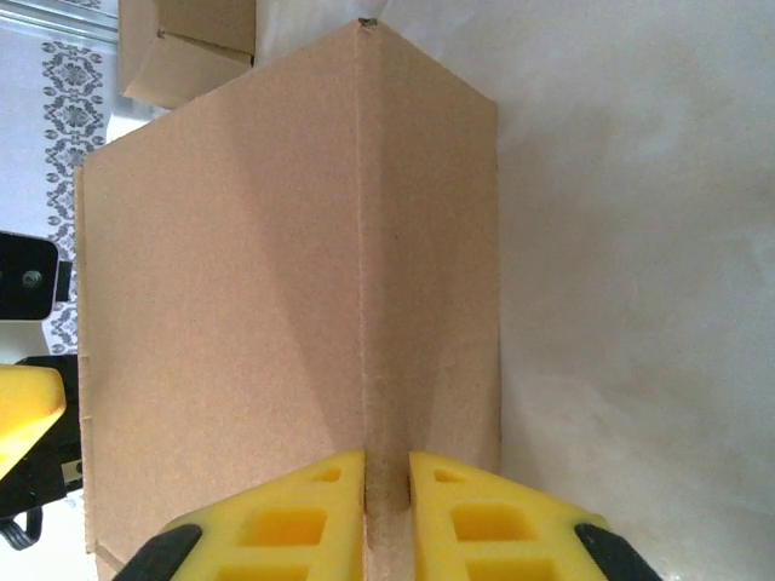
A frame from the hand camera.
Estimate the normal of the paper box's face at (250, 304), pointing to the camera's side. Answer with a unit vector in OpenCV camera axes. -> (-0.62, 0.03, -0.78)
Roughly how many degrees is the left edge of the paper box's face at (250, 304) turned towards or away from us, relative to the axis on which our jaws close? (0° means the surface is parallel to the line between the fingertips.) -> Away by 39 deg
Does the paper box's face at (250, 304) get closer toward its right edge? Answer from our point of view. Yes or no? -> Yes
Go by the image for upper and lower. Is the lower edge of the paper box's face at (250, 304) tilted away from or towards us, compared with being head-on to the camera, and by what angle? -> Away by 5 deg
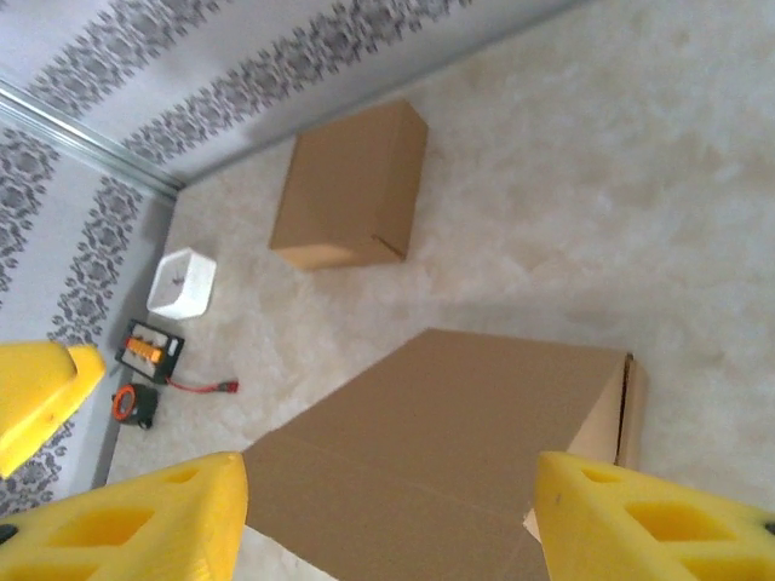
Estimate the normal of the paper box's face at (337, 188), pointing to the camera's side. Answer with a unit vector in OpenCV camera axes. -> (-0.57, -0.32, -0.76)
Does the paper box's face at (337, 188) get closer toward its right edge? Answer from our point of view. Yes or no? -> Yes
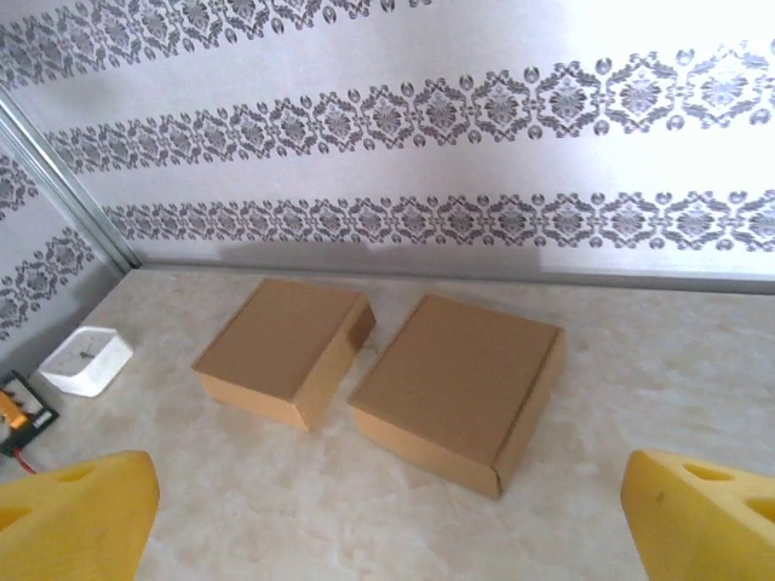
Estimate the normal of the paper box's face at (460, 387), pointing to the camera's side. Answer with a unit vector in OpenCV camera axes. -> (-0.25, -0.71, -0.66)
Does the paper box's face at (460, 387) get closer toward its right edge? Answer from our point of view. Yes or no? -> Yes
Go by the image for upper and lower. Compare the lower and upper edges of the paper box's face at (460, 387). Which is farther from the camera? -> Upper
